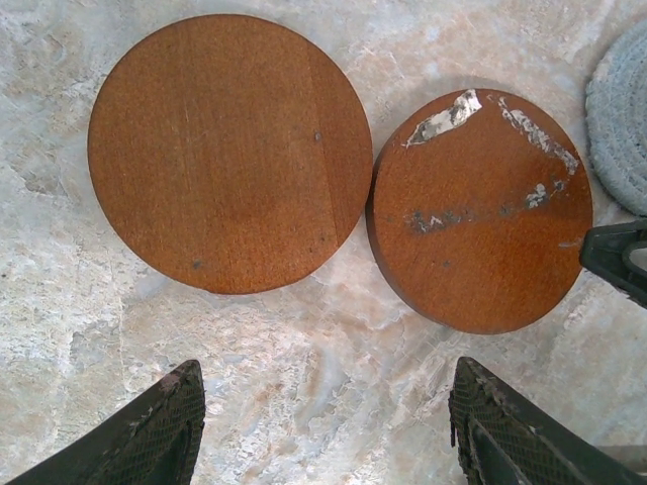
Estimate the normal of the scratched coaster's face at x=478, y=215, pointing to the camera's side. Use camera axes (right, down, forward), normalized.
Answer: [0.20, -0.02, -0.98]
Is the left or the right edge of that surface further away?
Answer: the right edge
